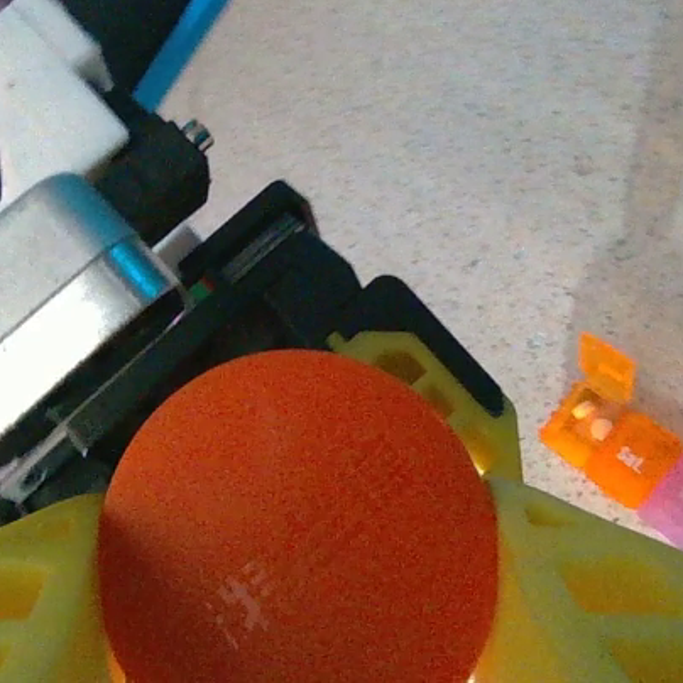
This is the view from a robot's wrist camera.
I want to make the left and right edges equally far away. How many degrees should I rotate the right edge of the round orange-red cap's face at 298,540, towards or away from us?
turn it towards us by 1 degree
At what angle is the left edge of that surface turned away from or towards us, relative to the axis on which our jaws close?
towards by 1 degree
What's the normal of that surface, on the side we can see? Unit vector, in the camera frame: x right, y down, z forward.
[0.07, -0.29, -0.95]
